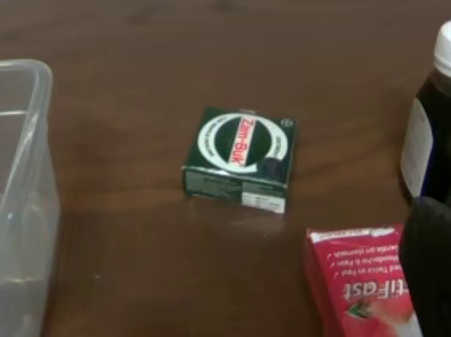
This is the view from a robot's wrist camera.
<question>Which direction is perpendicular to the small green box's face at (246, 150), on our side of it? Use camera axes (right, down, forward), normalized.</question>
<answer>(0.02, -0.66, -0.75)</answer>
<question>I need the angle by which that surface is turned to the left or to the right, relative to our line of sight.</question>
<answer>To the right by 4 deg.</answer>
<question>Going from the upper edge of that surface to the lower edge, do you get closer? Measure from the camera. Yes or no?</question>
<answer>Yes.</answer>
